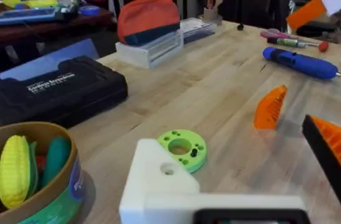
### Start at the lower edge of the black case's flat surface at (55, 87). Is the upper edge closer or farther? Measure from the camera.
Farther.

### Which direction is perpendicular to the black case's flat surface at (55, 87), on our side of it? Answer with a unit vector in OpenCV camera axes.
x=-0.03, y=-0.80, z=-0.60

